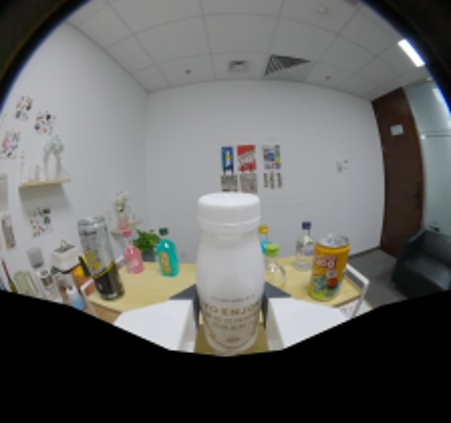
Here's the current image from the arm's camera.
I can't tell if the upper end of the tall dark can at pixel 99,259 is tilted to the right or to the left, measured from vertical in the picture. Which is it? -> to the left
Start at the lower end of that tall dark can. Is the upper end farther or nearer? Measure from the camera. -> nearer
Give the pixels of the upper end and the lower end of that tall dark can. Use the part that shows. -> 89,217 and 114,298
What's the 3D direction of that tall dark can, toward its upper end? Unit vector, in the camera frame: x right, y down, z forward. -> (-0.08, -0.98, -0.17)
